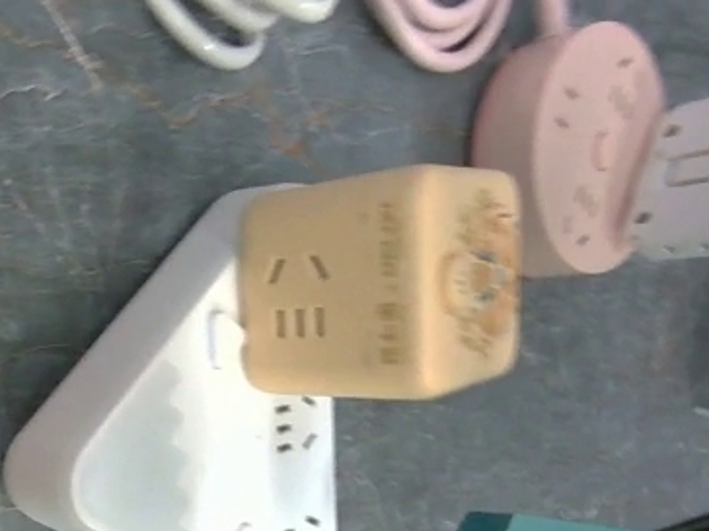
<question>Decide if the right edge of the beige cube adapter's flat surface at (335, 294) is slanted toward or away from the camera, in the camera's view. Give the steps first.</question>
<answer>Normal (right, down, forward): [-0.51, 0.01, -0.86]
Result: Toward the camera.</answer>
